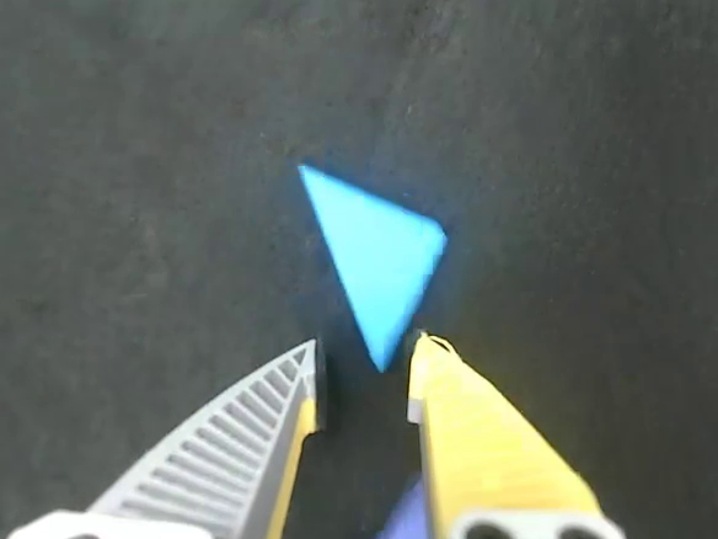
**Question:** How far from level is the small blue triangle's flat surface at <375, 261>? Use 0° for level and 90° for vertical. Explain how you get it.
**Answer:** Normal (right, down, forward): (0.03, 0.08, -1.00)
Up: (0.02, 0.08, -1.00)
Result: 1 deg

